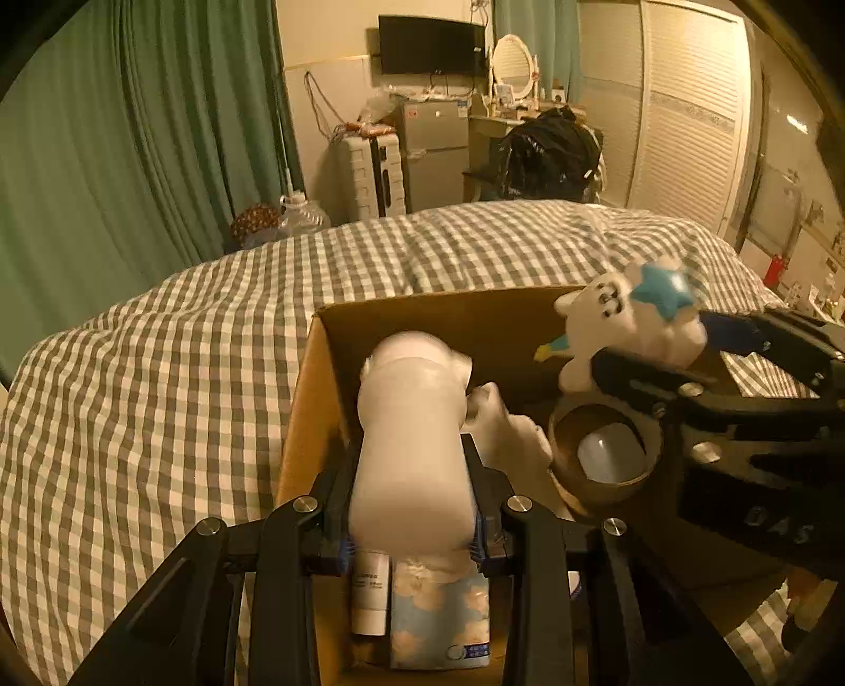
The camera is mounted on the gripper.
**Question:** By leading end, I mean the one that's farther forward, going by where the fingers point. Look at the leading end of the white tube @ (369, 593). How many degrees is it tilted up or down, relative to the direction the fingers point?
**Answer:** 33 degrees up

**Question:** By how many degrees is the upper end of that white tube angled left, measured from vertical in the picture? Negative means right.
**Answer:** -5

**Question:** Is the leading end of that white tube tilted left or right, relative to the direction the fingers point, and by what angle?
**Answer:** 4 degrees right

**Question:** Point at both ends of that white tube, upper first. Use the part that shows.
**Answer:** (373, 551) and (366, 635)

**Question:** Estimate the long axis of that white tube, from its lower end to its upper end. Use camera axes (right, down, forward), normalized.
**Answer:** x=0.02, y=-0.71, z=0.70

